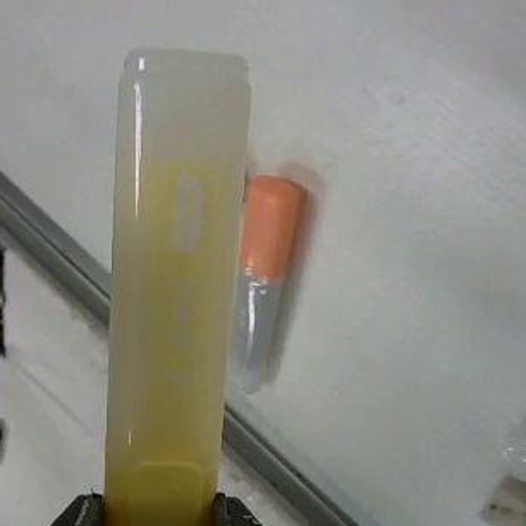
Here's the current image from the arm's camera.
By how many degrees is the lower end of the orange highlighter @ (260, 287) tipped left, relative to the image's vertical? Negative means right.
8

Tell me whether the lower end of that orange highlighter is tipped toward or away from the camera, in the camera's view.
Away.

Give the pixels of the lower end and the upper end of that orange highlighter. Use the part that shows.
(245, 392) and (276, 176)

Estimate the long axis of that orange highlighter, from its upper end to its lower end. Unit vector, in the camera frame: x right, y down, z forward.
[-0.10, 0.82, 0.56]

